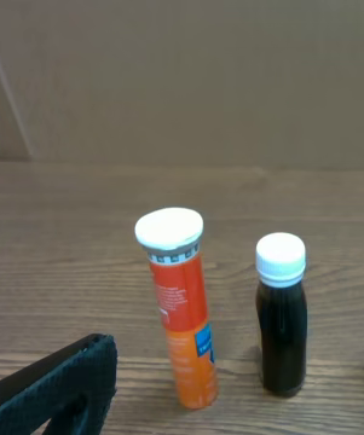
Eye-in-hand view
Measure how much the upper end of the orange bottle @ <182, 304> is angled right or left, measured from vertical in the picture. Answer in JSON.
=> {"direction": "left", "degrees": 10}
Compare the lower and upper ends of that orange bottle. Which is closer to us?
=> upper
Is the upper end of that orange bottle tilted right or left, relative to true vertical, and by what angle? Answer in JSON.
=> {"direction": "right", "degrees": 1}
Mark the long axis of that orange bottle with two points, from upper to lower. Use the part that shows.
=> <166, 208> and <200, 408>
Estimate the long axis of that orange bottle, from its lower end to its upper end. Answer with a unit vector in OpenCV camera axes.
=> [-0.12, -0.86, -0.50]
